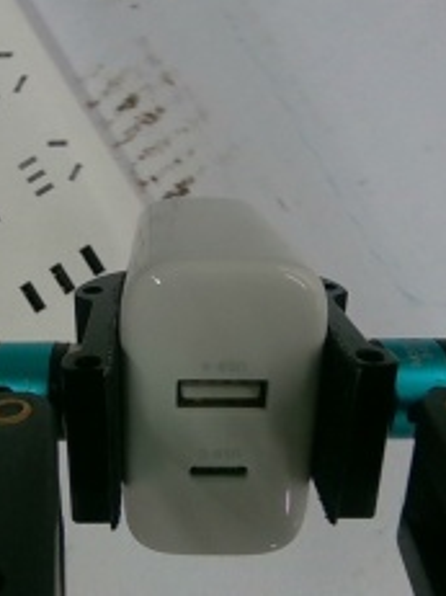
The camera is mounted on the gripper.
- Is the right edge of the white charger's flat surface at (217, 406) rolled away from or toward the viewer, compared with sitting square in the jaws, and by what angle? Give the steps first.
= Normal (right, down, forward): x=0.14, y=0.29, z=-0.95
Line between the fingertips: x=0.99, y=0.00, z=0.14
Result: 0 degrees
